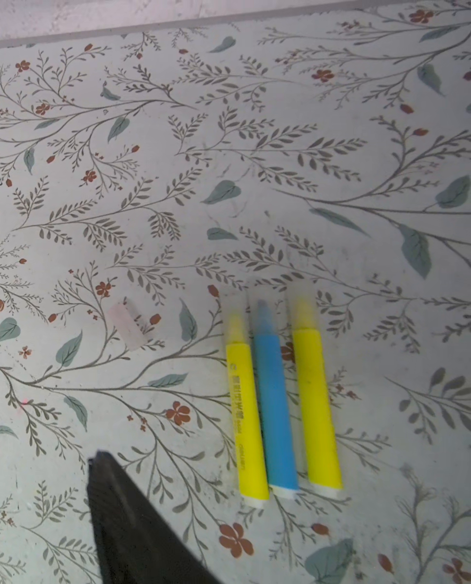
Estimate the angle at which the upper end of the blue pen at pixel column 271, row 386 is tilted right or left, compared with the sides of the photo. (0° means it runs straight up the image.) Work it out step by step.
Ends: upper column 261, row 288; lower column 283, row 498
Result: Left by 6 deg.
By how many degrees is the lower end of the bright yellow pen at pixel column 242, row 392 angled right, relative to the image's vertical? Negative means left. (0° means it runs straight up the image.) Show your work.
Ends: lower column 255, row 507; upper column 230, row 293
Result: 7
